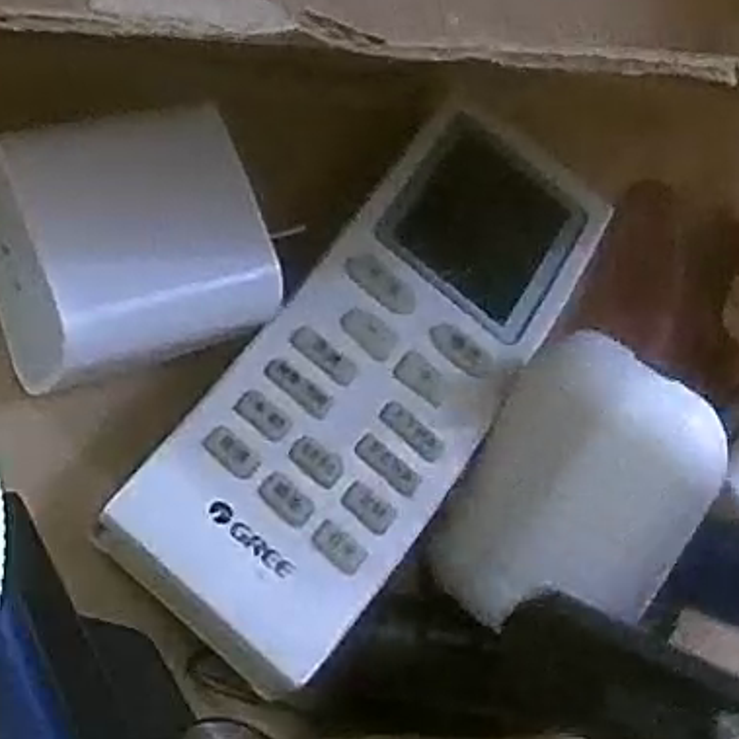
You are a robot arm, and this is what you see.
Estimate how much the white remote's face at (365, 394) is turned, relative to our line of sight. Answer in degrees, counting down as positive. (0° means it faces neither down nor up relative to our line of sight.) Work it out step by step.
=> Normal (right, down, forward): [0.38, -0.40, -0.83]
Result: -24
